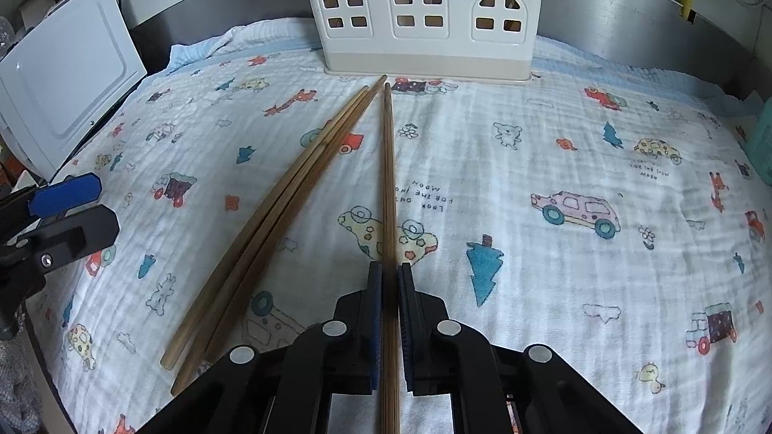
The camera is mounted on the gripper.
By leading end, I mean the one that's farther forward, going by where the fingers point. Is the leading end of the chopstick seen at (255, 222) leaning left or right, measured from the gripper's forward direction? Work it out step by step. Ends: upper (365, 86); lower (164, 368)
Axis, lower to upper (right, down, forward): [0.40, -0.77, 0.49]
Fingers: [0.00, -0.32, 0.95]
Result: right
